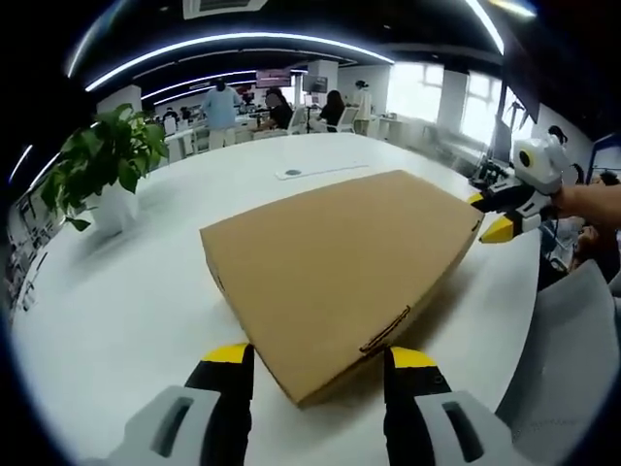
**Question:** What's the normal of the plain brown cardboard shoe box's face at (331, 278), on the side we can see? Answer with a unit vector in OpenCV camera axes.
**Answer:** x=0.01, y=-0.80, z=-0.61

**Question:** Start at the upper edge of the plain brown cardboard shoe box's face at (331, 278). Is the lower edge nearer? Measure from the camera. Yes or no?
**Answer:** Yes.

